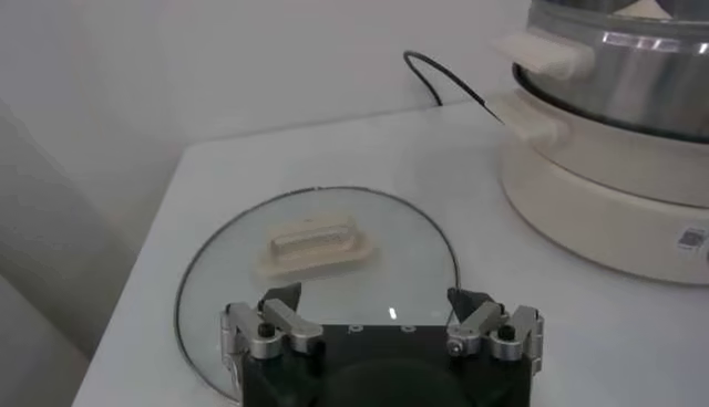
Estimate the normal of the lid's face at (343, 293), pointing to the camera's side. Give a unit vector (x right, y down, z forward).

(-0.08, -0.77, -0.64)

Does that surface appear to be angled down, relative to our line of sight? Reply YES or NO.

NO

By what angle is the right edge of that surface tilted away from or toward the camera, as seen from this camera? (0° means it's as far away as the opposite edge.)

toward the camera by 7°

